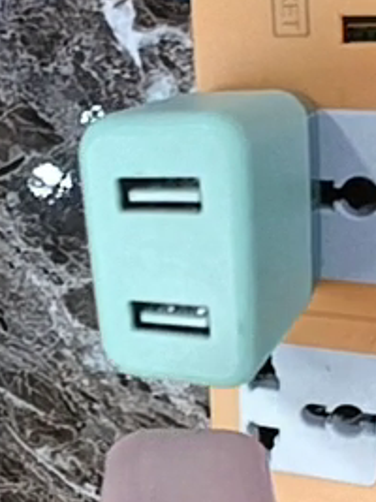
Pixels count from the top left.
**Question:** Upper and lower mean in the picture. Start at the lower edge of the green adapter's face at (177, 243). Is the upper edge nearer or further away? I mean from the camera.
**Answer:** Nearer.

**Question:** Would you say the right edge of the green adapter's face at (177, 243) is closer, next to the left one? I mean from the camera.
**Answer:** Yep.

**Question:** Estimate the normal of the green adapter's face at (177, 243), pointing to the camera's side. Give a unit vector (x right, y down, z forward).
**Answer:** (-0.38, 0.28, -0.88)

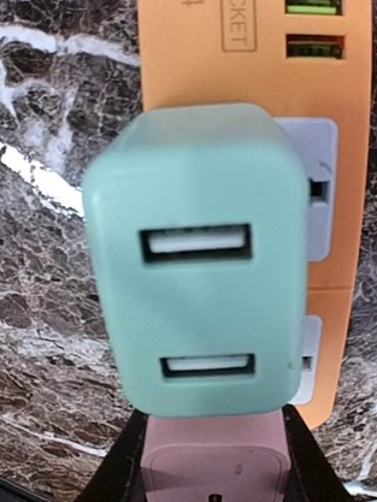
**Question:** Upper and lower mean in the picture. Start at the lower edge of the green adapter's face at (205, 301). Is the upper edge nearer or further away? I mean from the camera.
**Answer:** Nearer.

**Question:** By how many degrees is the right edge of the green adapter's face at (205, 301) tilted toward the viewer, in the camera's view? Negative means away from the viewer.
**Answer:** 1

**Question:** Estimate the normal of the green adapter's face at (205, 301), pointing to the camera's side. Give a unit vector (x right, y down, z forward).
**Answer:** (-0.05, 0.43, -0.90)

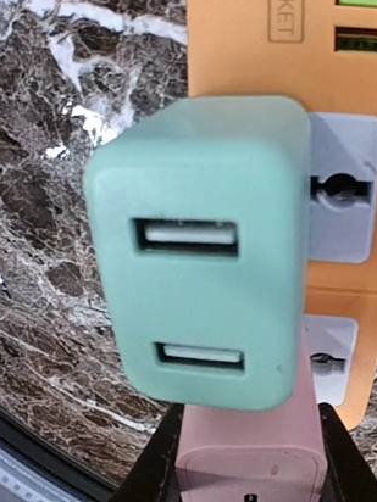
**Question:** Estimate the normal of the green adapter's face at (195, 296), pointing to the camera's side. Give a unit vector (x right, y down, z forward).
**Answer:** (-0.25, 0.45, -0.86)

